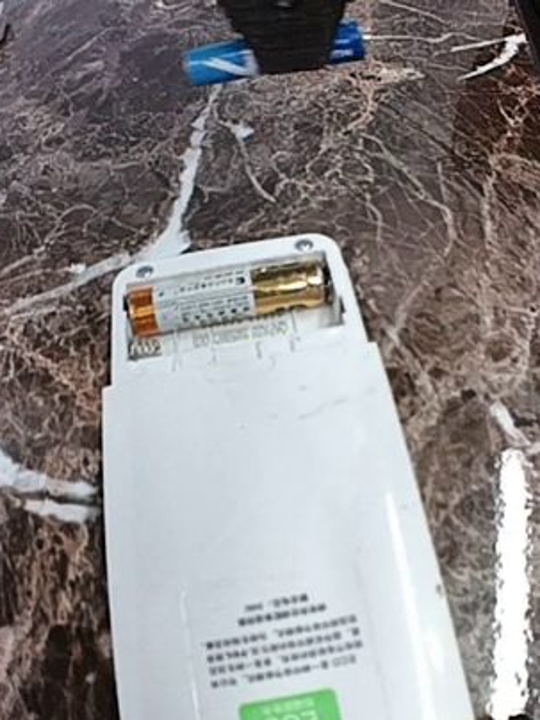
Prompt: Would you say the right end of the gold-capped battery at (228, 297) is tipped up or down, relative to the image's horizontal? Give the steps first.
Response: Ends: right (328, 281); left (128, 316)
Result: Up

